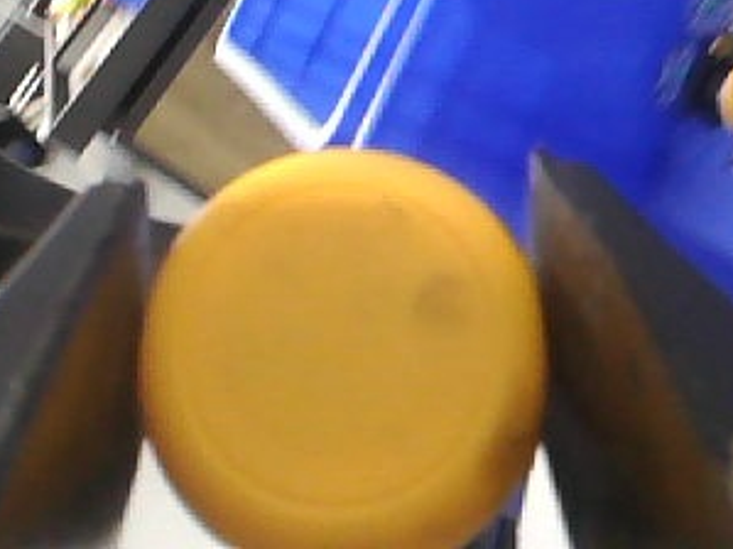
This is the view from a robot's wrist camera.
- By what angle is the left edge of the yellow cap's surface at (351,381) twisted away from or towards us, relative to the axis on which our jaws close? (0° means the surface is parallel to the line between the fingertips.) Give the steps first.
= Normal (right, down, forward): x=0.05, y=-0.26, z=-0.96
Line between the fingertips: x=1.00, y=-0.02, z=0.02
Result: Towards by 2°.
